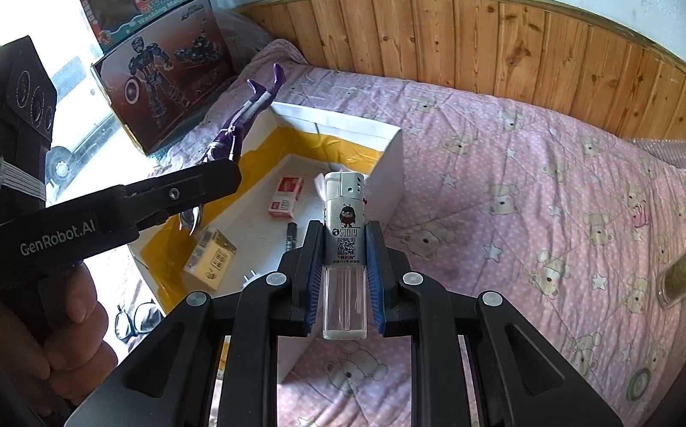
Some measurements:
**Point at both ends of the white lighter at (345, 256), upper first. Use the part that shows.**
(344, 171) and (345, 339)

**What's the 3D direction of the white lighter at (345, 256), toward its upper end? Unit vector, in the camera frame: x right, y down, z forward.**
x=0.00, y=-0.99, z=0.15

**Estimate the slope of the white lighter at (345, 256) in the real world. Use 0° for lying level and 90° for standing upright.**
25 deg

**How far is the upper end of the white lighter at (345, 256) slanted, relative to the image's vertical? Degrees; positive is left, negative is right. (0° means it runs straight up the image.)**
0

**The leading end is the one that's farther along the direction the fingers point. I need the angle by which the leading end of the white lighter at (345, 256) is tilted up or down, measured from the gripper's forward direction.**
up by 55 deg

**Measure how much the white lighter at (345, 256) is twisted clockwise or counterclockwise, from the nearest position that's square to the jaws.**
0 deg

